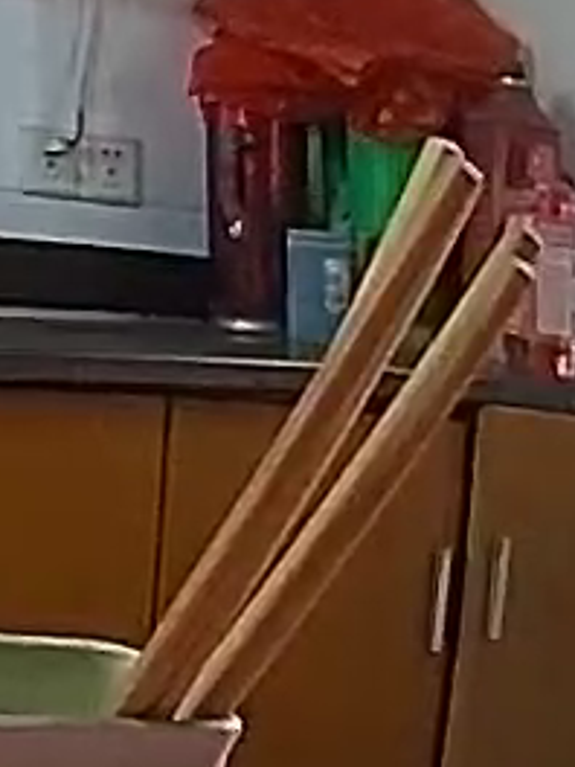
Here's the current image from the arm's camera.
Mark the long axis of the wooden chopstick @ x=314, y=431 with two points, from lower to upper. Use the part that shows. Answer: x=149, y=704 and x=466, y=154
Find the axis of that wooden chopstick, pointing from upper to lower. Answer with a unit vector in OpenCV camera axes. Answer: (-0.51, 0.84, 0.18)
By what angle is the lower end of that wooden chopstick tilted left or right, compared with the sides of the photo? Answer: Left by 30°
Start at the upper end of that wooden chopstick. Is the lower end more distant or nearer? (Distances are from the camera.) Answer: More distant
